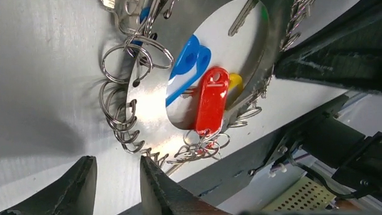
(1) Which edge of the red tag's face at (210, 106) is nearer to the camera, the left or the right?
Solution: the left edge
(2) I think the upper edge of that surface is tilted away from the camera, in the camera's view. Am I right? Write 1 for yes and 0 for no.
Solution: 0
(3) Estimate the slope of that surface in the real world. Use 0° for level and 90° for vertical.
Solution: 15 deg
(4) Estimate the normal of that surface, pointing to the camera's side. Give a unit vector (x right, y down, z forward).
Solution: (0.57, 0.44, -0.69)
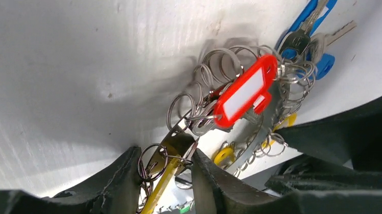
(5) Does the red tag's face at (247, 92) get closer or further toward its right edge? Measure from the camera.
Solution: further
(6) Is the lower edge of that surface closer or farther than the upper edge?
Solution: farther
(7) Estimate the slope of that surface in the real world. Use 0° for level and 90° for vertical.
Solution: 11 deg
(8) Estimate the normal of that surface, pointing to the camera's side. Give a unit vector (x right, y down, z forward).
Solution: (0.59, 0.40, -0.70)
